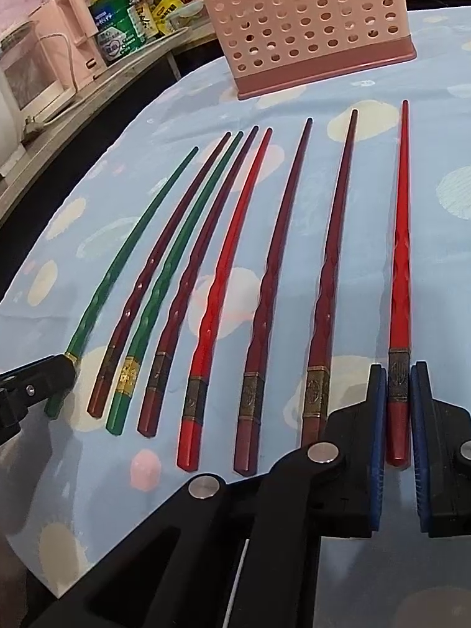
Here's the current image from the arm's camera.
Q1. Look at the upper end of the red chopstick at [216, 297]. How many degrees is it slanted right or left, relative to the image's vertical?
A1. 14° right

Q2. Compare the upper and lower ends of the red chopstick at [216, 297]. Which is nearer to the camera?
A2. lower

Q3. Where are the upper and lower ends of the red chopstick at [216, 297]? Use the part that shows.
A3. [270, 128] and [187, 471]

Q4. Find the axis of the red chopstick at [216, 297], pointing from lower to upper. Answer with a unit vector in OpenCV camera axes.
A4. x=0.17, y=-0.83, z=0.53

